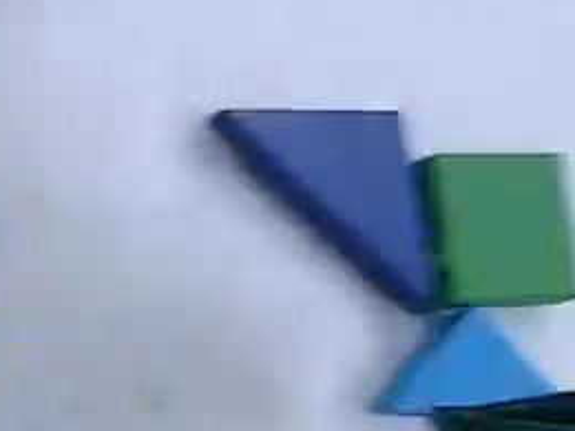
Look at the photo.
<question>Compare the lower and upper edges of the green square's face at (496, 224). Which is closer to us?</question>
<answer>Lower.</answer>
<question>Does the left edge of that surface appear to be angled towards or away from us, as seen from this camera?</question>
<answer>Towards.</answer>
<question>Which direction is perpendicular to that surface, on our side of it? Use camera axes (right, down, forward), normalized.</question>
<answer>x=0.50, y=-0.29, z=-0.81</answer>
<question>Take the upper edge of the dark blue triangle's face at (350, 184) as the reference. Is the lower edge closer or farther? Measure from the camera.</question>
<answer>Closer.</answer>
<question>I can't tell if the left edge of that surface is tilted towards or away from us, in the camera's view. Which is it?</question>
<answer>Towards.</answer>
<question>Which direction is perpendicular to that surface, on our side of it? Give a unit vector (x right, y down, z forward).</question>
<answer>x=0.54, y=-0.27, z=-0.80</answer>
